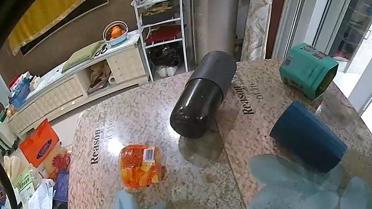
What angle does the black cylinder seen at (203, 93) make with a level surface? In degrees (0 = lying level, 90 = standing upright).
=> 9 degrees
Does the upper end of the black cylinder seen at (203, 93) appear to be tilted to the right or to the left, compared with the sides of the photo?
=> right
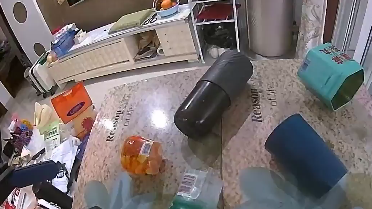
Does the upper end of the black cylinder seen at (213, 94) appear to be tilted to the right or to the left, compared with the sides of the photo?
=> right
